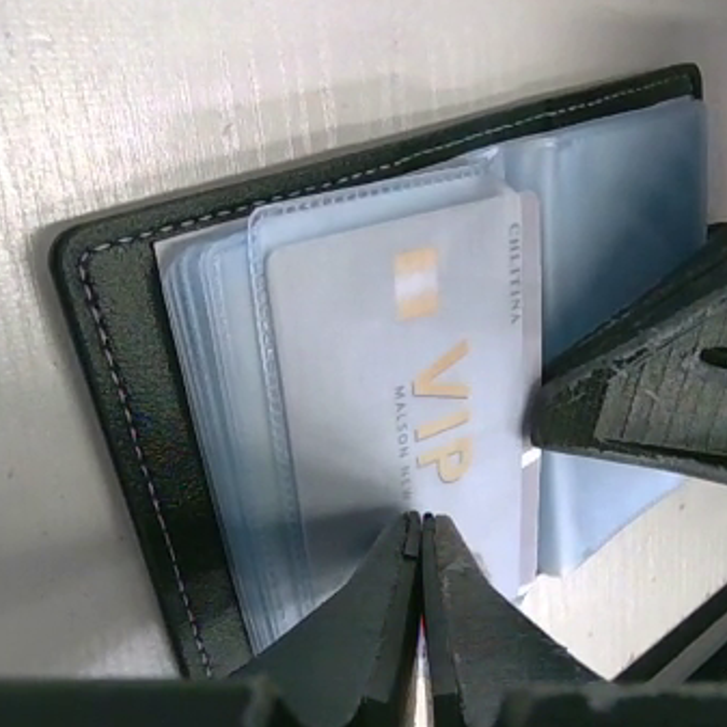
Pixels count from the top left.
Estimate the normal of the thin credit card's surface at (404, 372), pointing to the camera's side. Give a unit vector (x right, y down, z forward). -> [0.58, 0.21, -0.79]
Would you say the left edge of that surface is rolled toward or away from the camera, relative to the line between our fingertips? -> Toward.
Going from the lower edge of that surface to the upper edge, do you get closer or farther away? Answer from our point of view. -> Closer.
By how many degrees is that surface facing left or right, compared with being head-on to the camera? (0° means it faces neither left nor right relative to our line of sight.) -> 39 degrees right.
